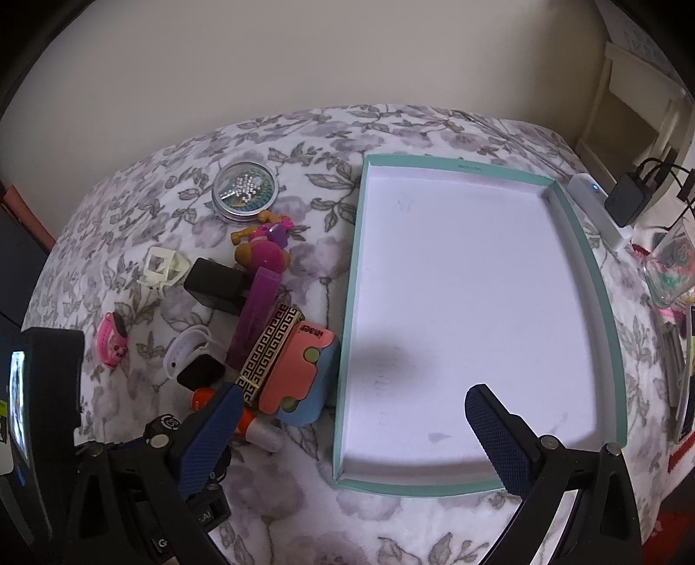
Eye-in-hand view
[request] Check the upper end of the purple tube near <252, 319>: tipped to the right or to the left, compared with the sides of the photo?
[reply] to the right
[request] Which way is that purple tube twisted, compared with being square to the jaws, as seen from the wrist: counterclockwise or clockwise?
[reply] clockwise
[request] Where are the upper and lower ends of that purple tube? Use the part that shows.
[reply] <272, 271> and <234, 368>
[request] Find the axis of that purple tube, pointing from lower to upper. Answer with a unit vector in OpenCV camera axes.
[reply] (0.41, -0.91, 0.05)
